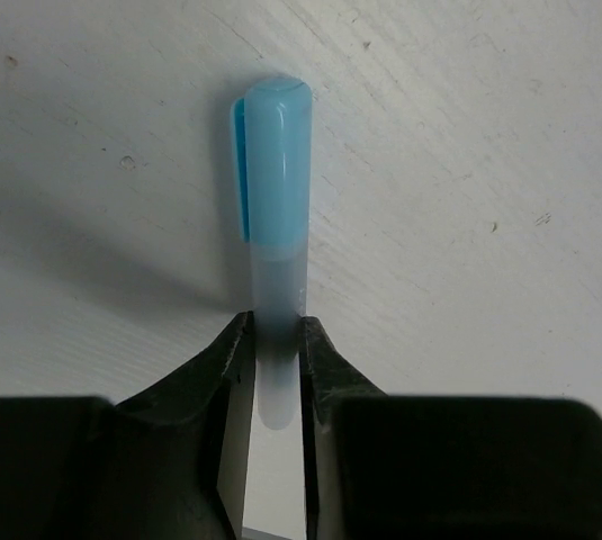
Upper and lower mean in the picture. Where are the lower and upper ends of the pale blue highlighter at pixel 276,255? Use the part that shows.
281,428 and 271,77

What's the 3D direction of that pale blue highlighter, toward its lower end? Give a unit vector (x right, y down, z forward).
x=0.00, y=0.86, z=0.52

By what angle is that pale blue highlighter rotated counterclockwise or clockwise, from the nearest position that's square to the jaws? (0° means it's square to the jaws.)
0 deg

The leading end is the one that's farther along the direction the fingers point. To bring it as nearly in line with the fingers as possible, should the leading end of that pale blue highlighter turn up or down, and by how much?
turn it down by 71 deg

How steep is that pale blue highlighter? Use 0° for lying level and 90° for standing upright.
0 deg

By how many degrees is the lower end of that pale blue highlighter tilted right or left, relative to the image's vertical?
right by 2 deg

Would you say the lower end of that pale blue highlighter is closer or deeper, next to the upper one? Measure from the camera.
deeper

